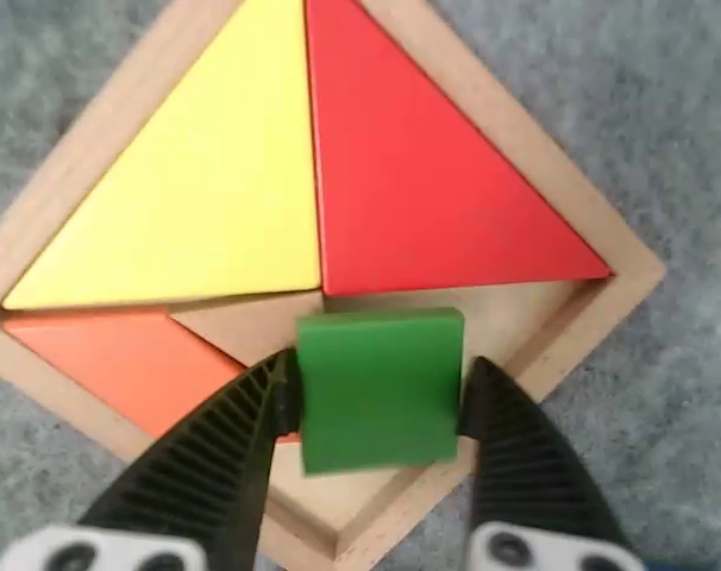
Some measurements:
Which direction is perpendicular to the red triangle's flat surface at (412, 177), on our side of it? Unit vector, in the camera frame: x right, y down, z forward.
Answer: (0.15, 0.24, -0.96)
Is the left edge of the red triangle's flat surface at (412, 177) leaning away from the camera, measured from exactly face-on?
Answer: no
